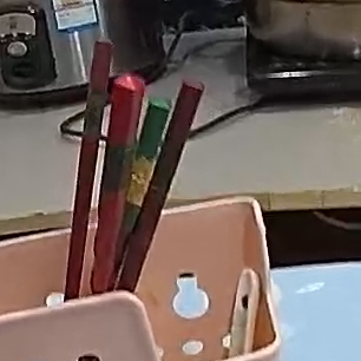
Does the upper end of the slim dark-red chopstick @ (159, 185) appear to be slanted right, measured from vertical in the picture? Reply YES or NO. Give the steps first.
Ends: upper (196, 81); lower (123, 290)
Result: YES
